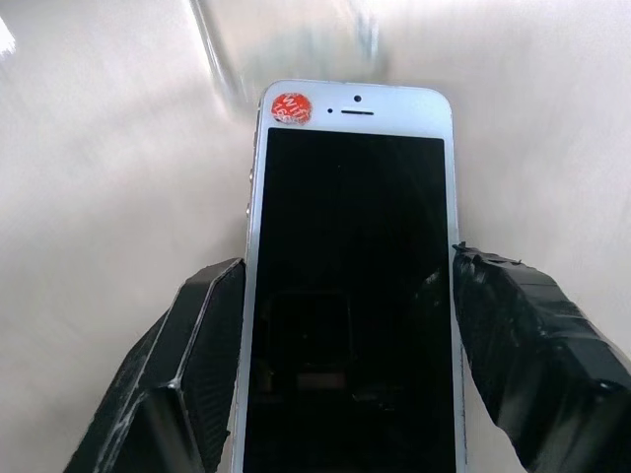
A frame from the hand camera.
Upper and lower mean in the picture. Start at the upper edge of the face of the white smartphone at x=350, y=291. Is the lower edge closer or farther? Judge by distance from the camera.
Closer.
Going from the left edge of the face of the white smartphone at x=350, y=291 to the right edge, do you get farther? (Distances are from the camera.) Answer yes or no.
Yes.
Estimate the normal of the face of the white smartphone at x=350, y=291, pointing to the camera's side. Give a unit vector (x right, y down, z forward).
x=0.08, y=-0.28, z=-0.96
